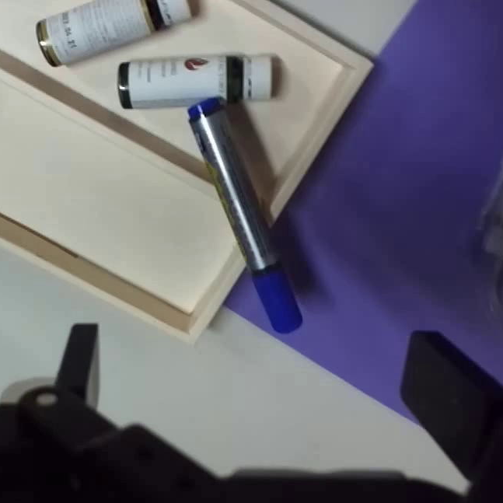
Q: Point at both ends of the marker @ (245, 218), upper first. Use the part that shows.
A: (199, 103) and (290, 332)
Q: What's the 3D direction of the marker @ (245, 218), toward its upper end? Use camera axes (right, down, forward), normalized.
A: [-0.36, -0.90, -0.24]
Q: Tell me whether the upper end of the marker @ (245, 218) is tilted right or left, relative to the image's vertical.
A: Left.
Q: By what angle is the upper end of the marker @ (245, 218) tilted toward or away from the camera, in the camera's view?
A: 11° toward.
